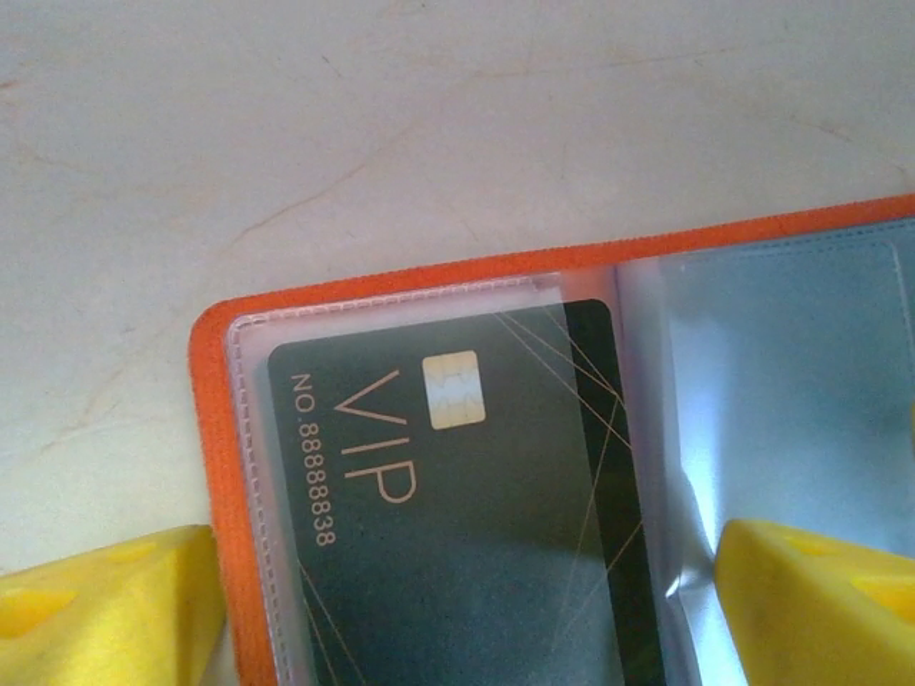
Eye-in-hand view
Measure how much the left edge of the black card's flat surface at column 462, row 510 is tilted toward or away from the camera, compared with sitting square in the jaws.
toward the camera by 8°
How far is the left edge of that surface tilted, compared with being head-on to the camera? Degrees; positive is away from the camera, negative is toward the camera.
-8
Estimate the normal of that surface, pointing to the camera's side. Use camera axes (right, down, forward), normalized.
(0.13, -0.05, -0.99)
